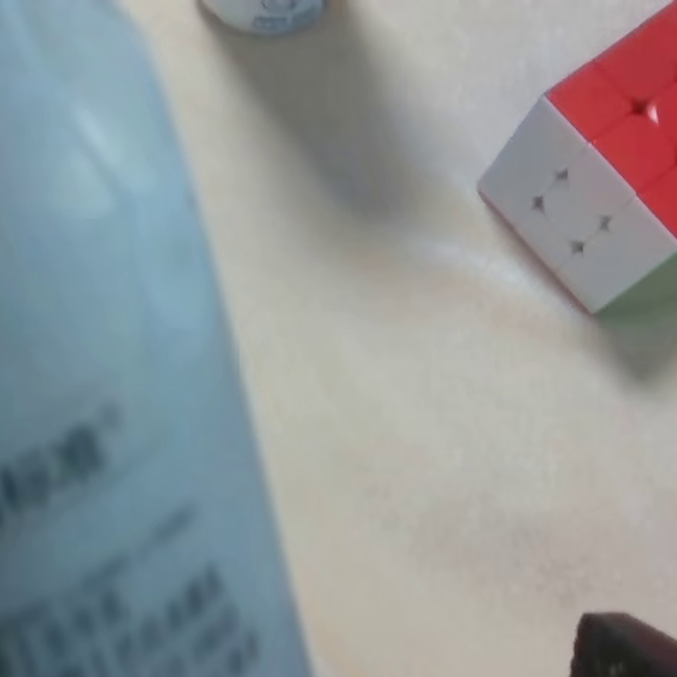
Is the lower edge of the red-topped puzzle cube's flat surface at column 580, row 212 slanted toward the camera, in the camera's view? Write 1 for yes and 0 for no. 0
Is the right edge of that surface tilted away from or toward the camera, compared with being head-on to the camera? Toward the camera
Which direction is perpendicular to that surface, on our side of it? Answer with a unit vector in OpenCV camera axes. (-0.74, 0.55, -0.38)
